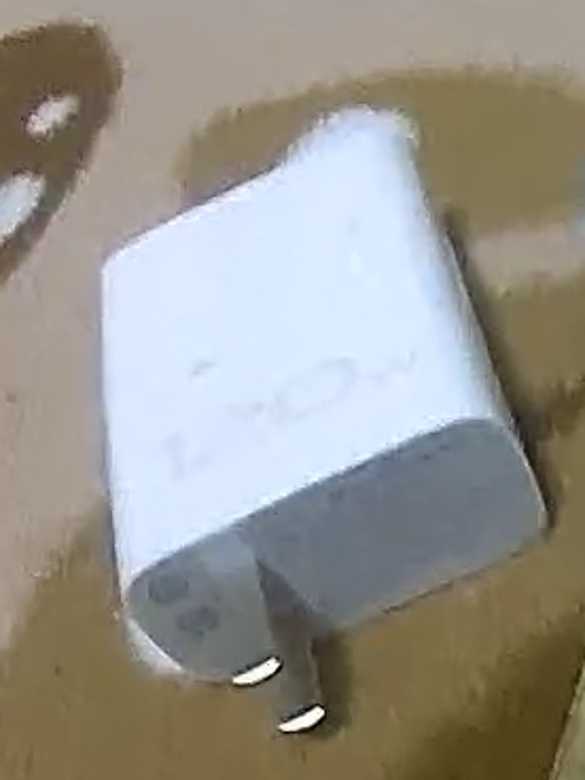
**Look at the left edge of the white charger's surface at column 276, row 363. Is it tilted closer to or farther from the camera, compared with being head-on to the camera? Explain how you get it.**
Normal (right, down, forward): [-0.41, -0.62, -0.67]
Result: Farther

